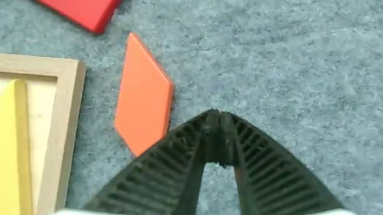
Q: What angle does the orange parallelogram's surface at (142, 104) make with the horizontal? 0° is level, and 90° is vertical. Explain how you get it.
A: Normal (right, down, forward): (-0.26, -0.01, -0.96)
Up: (-0.19, 0.01, -0.98)
Result: 4 degrees
